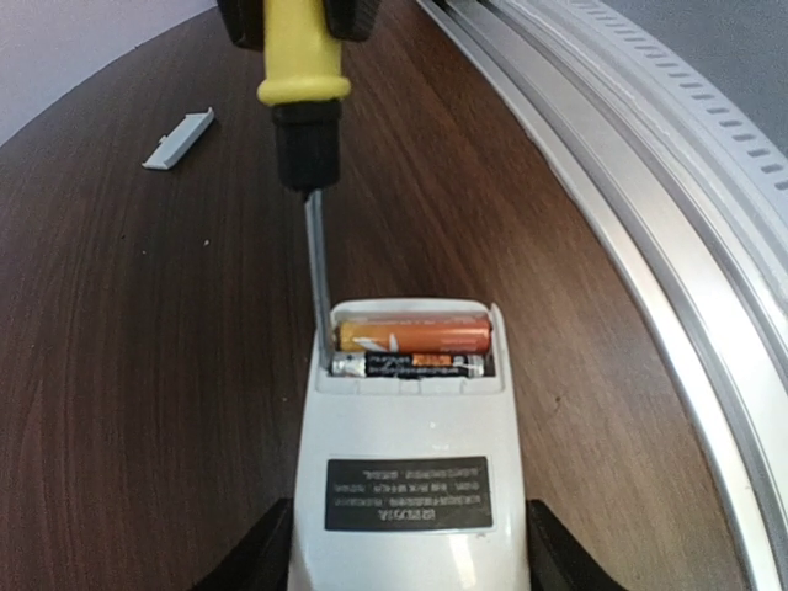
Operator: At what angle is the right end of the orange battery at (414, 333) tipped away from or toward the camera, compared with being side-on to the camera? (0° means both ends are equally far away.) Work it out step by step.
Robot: Ends: right (490, 331); left (337, 336)
Axis, left to right (right, down, forward): [1.00, -0.04, -0.07]
Result: 2° toward.
